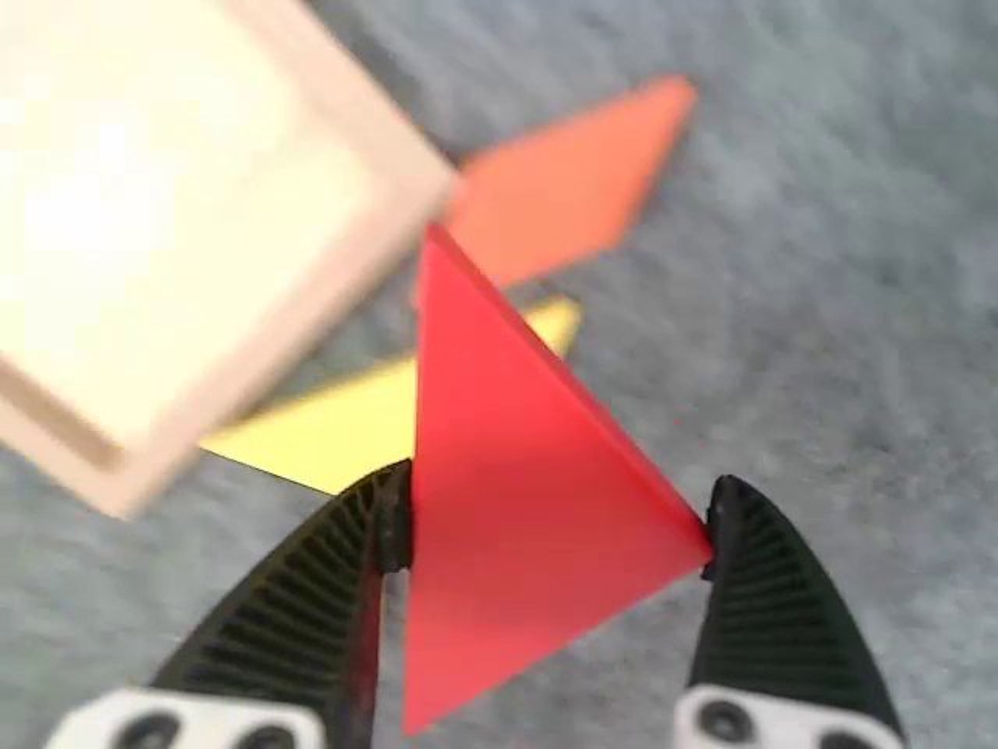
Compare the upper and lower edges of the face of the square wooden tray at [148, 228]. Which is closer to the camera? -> Upper.
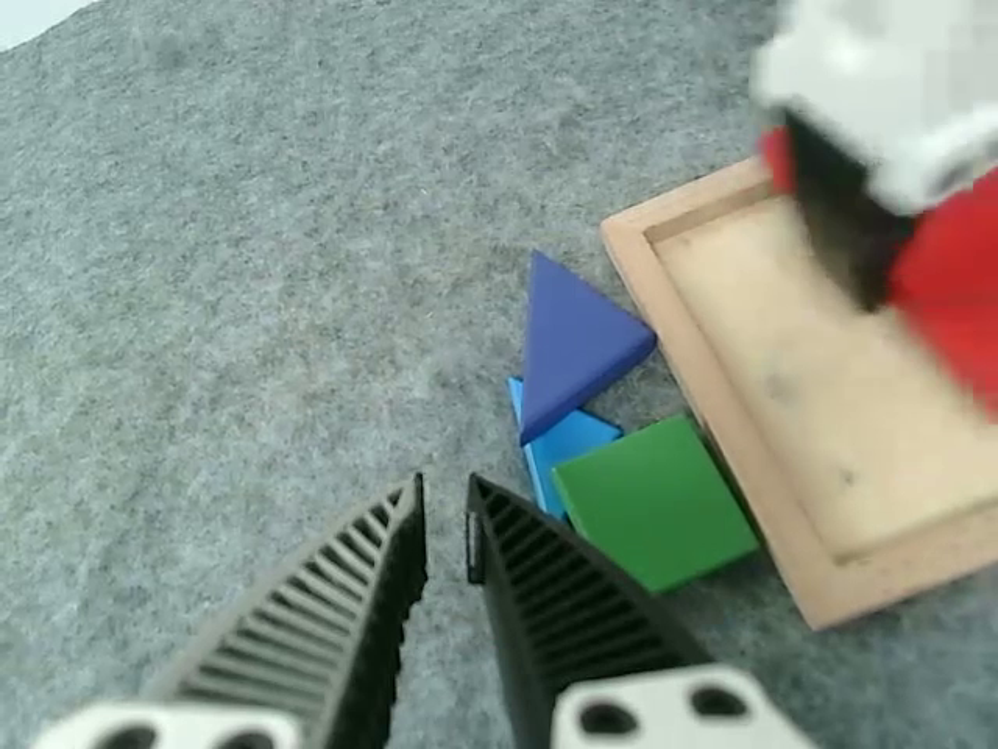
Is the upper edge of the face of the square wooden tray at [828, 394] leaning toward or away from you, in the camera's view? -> Away.
